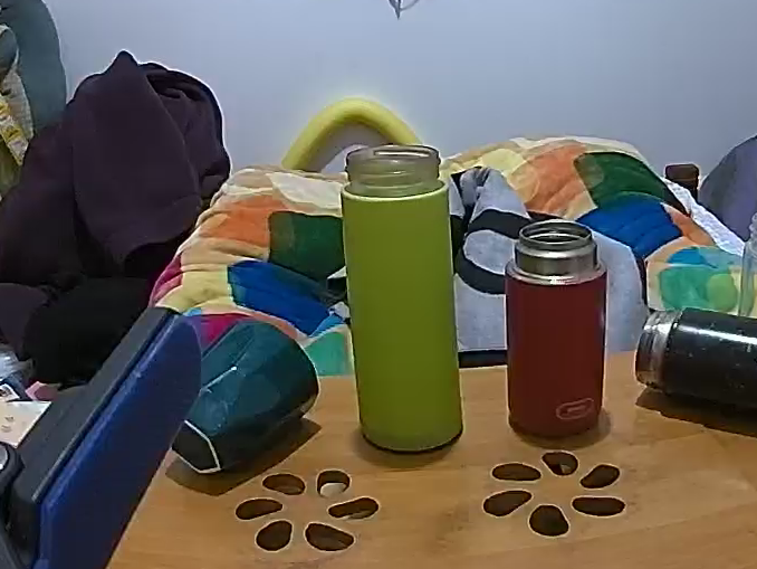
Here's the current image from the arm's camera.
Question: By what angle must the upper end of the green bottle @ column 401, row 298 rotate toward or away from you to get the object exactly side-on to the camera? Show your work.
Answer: Ends: upper column 390, row 145; lower column 415, row 451
Axis, lower to upper (right, down, forward): x=-0.08, y=-0.94, z=-0.34
Result: turn it 23° away from me

